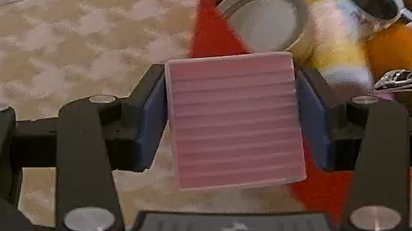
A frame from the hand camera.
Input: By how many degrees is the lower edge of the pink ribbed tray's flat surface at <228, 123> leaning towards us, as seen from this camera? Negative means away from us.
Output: -2
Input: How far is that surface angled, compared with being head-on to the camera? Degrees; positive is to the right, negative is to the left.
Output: -2
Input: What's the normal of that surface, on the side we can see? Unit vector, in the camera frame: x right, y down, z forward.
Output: (-0.07, 0.02, -1.00)
